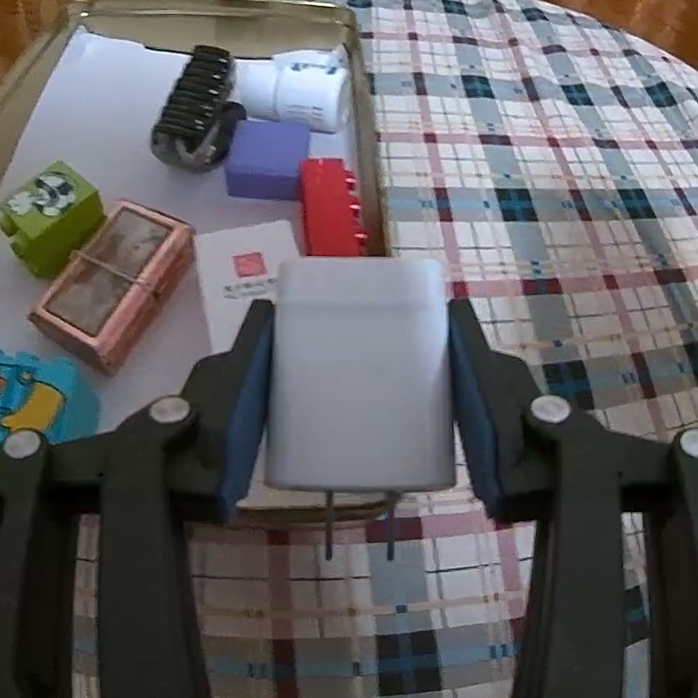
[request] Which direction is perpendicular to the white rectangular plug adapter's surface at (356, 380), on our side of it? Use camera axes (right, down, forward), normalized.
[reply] (-0.01, -0.29, -0.96)
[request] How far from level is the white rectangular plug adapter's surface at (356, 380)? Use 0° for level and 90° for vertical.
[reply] 10°.
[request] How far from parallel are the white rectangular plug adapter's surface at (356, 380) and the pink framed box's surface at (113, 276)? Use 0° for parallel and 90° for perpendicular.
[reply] 12°.
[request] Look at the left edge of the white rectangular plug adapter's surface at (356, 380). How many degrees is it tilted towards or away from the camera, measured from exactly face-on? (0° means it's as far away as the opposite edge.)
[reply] 0°.
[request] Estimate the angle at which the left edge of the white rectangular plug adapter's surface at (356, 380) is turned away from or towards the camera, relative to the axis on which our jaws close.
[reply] 0°.
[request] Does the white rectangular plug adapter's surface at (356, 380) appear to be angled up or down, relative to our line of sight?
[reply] Up.
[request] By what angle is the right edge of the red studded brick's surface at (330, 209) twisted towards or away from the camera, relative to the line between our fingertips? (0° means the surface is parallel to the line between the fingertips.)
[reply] Away by 4°.
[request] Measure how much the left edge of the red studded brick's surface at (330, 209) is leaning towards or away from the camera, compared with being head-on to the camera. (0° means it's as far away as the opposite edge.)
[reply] Towards by 3°.
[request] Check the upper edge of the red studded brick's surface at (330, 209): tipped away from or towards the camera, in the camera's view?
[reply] Away.
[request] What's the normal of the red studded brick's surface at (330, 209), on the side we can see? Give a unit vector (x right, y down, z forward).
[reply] (0.06, -0.43, -0.90)
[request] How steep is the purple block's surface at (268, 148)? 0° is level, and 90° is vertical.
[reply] 4°.
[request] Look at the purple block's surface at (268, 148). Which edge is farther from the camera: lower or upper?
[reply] Upper.
